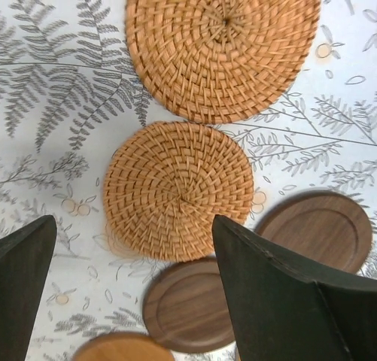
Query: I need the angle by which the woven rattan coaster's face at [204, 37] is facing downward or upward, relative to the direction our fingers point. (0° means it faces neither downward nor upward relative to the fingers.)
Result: Up by 32°
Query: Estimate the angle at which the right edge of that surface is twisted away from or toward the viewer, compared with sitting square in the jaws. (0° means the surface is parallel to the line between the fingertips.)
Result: Away by 4°
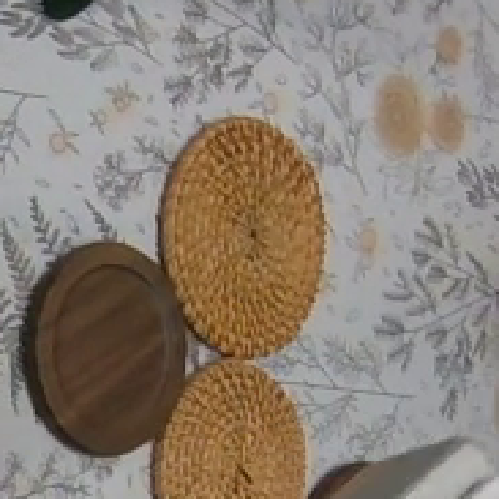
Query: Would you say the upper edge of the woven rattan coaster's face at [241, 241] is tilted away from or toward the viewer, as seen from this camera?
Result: Away
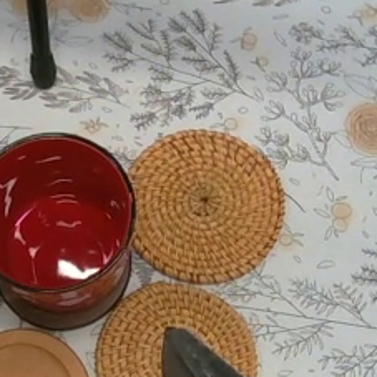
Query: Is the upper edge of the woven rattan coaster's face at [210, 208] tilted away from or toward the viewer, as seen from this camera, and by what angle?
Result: Away by 21°
